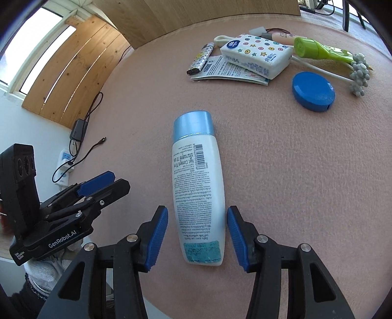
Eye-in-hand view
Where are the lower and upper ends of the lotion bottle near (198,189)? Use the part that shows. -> (203,267) and (193,110)
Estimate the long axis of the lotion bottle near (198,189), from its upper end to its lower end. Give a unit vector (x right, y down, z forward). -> (0.06, 0.95, -0.31)
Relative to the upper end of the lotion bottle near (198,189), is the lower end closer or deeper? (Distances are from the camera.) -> Closer
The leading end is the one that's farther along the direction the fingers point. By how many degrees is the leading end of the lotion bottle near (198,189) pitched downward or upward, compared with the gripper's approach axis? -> Up by 62°
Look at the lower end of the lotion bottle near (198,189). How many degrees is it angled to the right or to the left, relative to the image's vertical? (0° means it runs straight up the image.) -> Right by 4°
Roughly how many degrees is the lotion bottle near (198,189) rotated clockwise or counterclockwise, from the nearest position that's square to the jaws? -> CCW by 4°
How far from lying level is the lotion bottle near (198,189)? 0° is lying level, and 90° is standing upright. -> 3°
